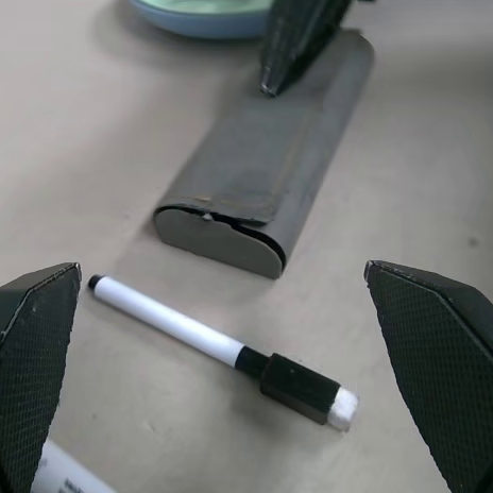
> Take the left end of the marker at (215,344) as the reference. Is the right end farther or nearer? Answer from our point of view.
nearer
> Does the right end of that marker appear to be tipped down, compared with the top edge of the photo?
yep
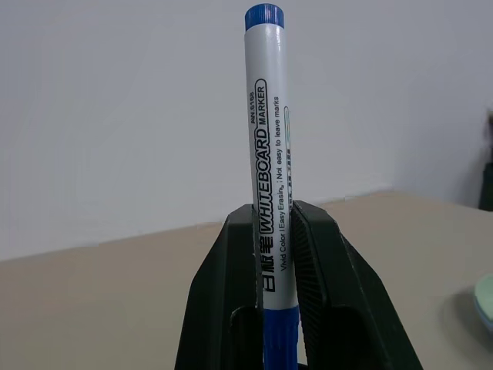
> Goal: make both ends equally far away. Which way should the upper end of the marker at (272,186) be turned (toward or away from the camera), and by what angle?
turn it 5° away from the camera
